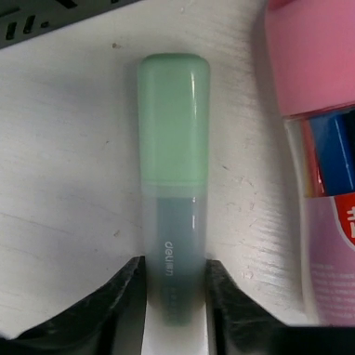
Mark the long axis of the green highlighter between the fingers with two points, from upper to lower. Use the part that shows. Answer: (x=171, y=54) and (x=177, y=325)
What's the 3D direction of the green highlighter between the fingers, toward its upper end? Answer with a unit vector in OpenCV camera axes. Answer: x=-0.01, y=-0.98, z=-0.20
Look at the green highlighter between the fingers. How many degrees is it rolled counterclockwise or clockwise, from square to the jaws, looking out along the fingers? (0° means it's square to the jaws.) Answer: 0°
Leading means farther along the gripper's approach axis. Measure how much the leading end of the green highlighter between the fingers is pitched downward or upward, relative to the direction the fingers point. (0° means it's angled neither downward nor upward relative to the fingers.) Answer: up by 58°
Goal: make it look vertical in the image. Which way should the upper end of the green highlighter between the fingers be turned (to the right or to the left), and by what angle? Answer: turn it right by 1°
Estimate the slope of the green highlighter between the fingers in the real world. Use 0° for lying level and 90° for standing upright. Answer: 1°
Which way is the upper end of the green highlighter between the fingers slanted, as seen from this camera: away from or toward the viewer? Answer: toward
